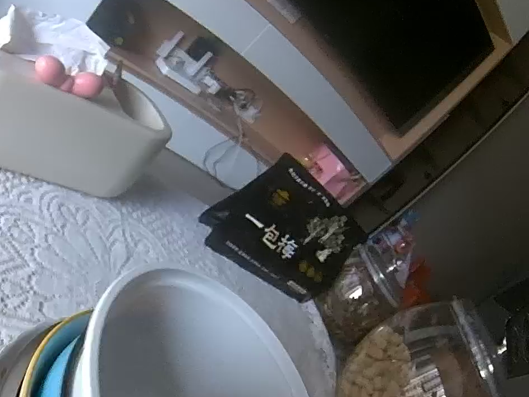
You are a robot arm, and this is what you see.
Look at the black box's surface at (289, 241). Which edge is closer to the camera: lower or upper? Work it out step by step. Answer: Normal (right, down, forward): x=0.47, y=0.38, z=-0.79
Result: upper
